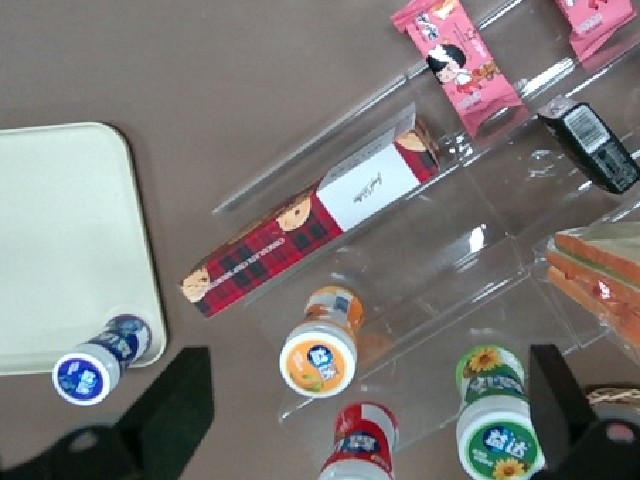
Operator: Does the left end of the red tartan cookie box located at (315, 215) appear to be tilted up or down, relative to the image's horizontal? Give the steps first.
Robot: Ends: left (188, 301); right (430, 137)
Result: Down.
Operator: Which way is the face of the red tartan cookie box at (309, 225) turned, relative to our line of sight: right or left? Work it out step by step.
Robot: Normal (right, down, forward): x=-0.18, y=0.36, z=-0.92
Result: Left.
